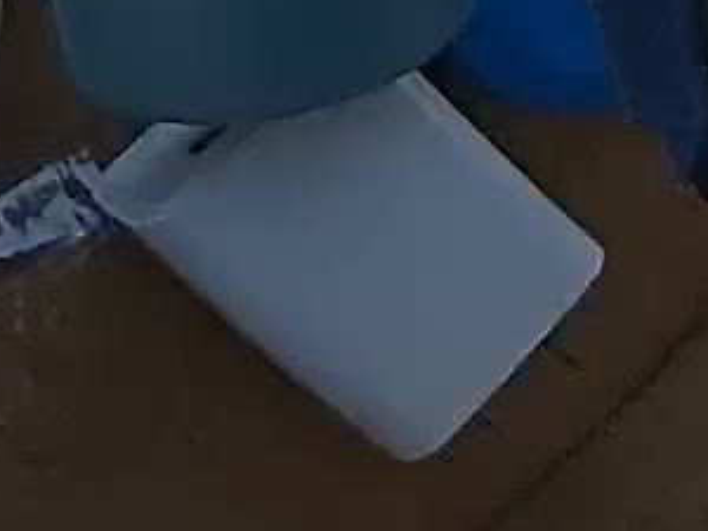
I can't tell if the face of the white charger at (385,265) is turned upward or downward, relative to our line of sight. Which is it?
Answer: downward
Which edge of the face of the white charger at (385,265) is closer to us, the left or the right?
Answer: the left edge
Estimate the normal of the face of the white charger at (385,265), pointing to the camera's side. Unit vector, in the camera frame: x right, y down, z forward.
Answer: x=0.44, y=0.21, z=-0.87
